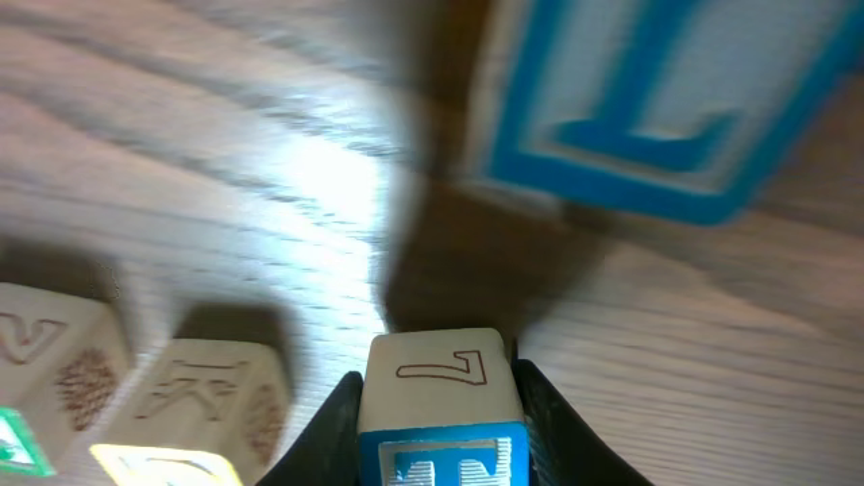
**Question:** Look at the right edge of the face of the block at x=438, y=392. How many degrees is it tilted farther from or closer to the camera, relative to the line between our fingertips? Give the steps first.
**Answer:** Normal (right, down, forward): x=-0.08, y=-0.91, z=-0.41
Line between the fingertips: x=1.00, y=0.01, z=0.00
Result: Closer by 5 degrees

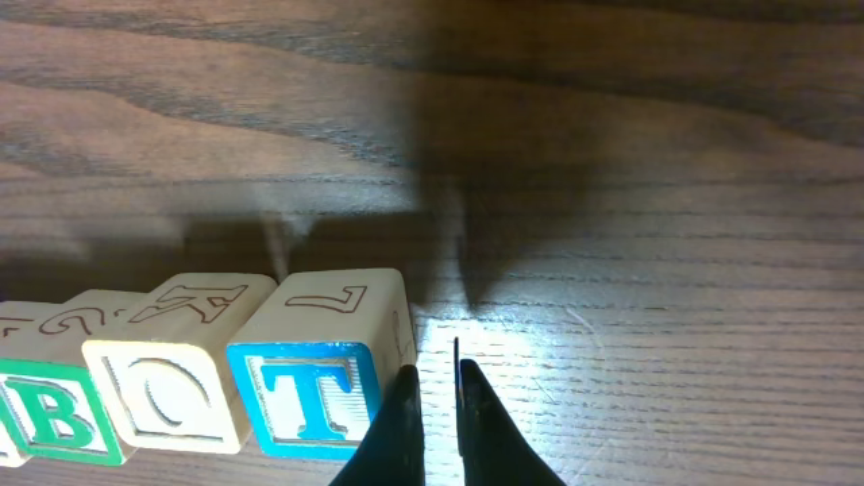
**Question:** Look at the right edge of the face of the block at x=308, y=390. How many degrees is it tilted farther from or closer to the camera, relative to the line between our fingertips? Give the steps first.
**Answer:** Normal (right, down, forward): x=-0.12, y=0.37, z=-0.92
Line between the fingertips: x=1.00, y=0.01, z=0.00
Result: Closer by 7 degrees

